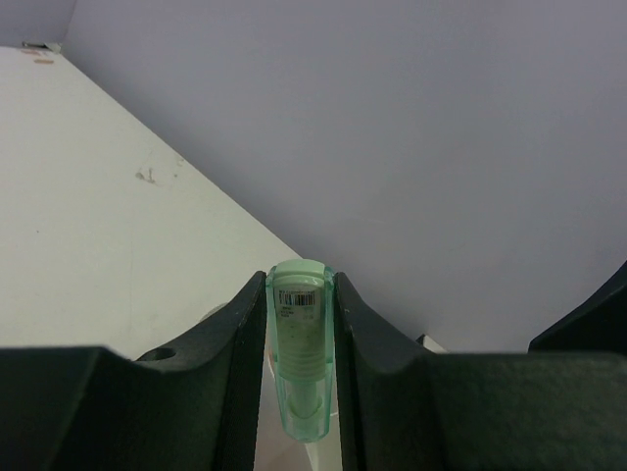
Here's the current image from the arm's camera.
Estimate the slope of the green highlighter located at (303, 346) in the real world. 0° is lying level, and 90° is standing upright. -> 53 deg.
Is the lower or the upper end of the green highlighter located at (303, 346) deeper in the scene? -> The lower end.
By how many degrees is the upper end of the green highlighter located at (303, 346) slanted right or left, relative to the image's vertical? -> Left by 2 deg.
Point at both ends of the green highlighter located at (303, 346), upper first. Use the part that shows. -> (299, 259) and (307, 443)
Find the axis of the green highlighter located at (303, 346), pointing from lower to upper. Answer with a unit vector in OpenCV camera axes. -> x=-0.02, y=-0.92, z=-0.40
